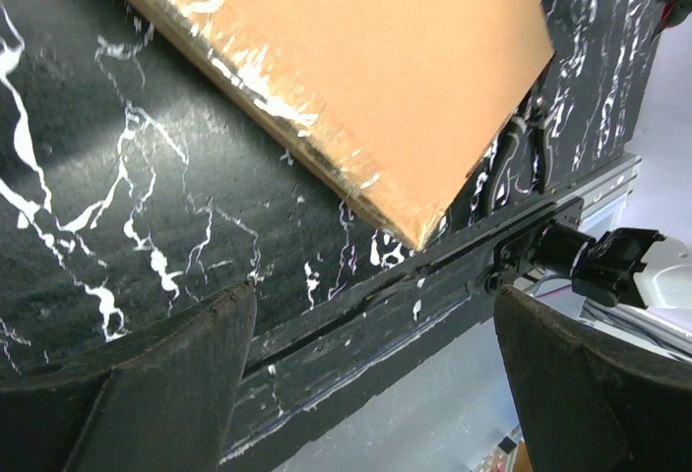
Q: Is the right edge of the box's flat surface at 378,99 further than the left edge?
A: yes
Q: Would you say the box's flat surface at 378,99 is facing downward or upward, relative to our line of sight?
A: downward
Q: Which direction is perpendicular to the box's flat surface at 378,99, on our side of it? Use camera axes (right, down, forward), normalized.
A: x=0.60, y=0.35, z=-0.72
